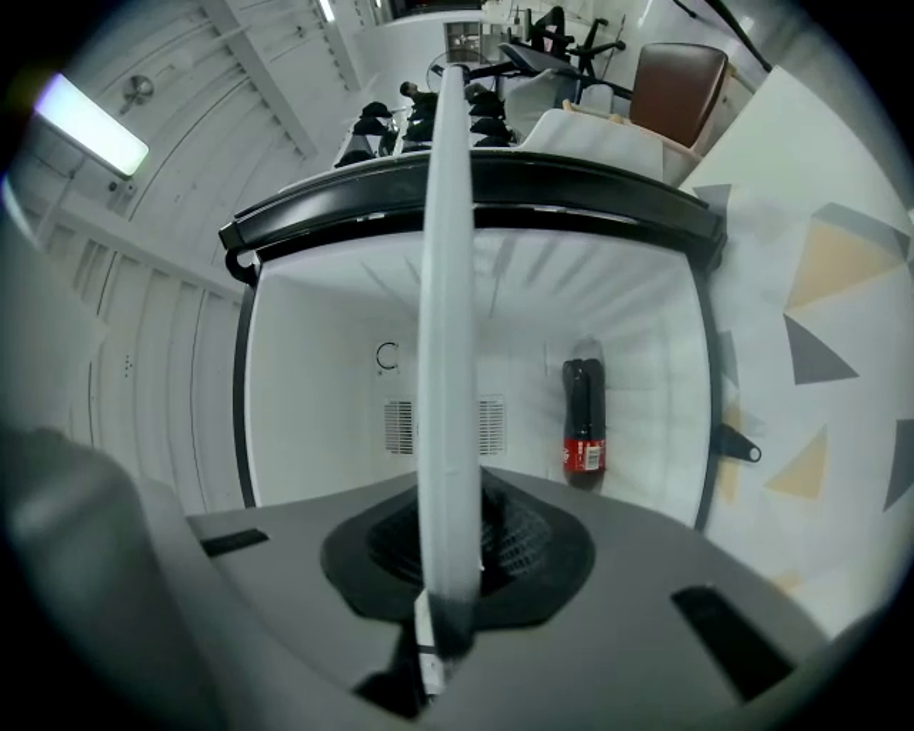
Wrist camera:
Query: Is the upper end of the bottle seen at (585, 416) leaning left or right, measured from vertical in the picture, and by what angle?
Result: left by 1 deg
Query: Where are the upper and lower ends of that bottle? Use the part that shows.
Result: (582, 358) and (584, 475)
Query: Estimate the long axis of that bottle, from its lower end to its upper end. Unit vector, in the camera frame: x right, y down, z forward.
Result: (0.03, -0.98, 0.18)
